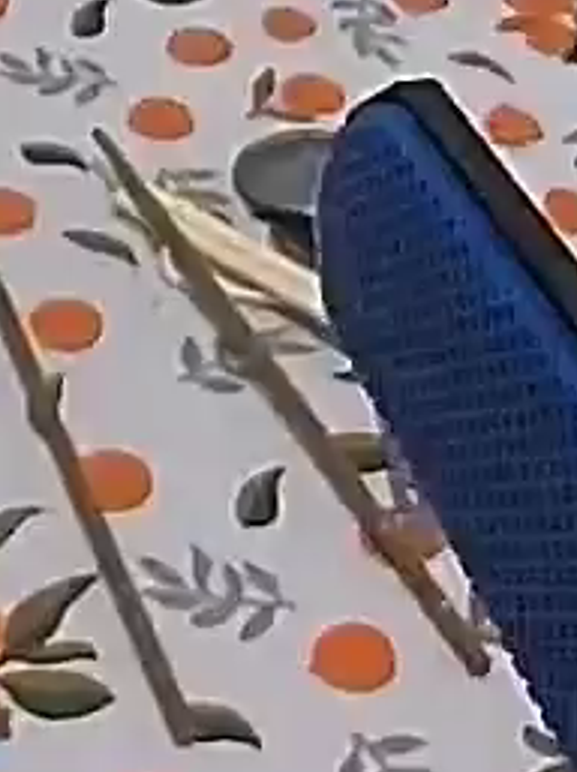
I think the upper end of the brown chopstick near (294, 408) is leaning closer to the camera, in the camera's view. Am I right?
no
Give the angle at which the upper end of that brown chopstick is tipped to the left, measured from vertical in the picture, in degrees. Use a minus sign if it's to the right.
36
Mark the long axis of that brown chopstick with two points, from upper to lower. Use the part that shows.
(96, 142) and (487, 672)
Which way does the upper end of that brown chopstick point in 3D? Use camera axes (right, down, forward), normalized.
(-0.54, -0.71, 0.45)
